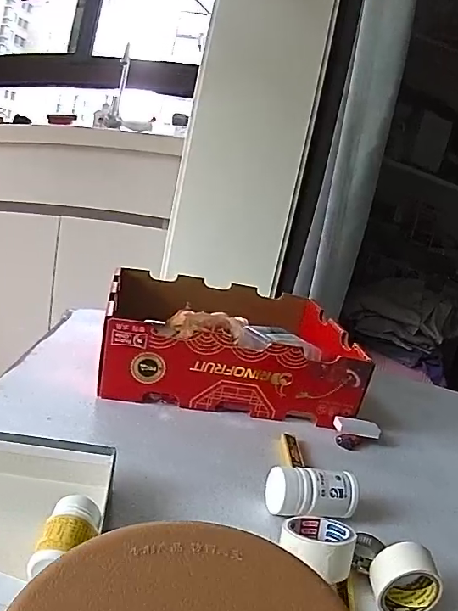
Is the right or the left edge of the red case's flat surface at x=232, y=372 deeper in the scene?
the right edge
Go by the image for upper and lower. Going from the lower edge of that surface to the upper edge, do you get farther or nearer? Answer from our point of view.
nearer
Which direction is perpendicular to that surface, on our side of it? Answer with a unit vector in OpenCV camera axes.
x=0.15, y=0.29, z=-0.95
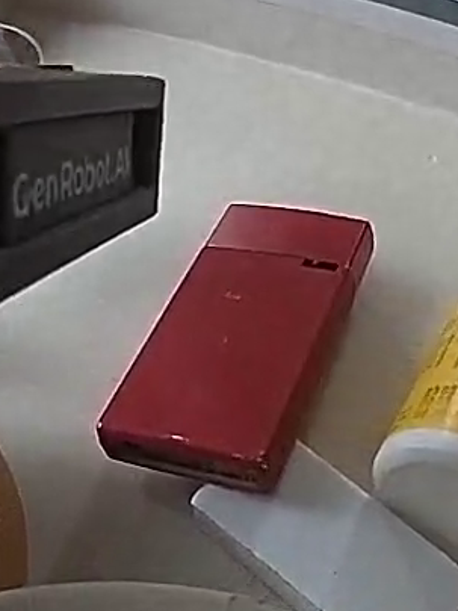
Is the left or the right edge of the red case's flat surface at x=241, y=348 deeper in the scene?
the left edge
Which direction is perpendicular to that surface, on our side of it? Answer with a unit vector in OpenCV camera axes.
x=-0.16, y=-0.71, z=-0.69
